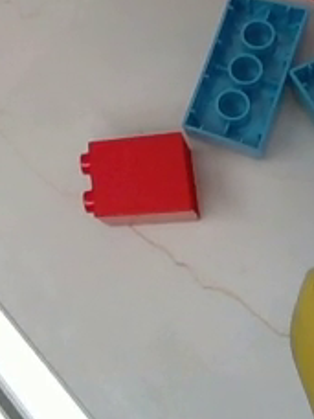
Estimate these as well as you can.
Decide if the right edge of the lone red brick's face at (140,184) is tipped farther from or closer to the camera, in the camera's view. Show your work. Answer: Normal (right, down, forward): [-0.17, -0.10, -0.98]
Result: closer
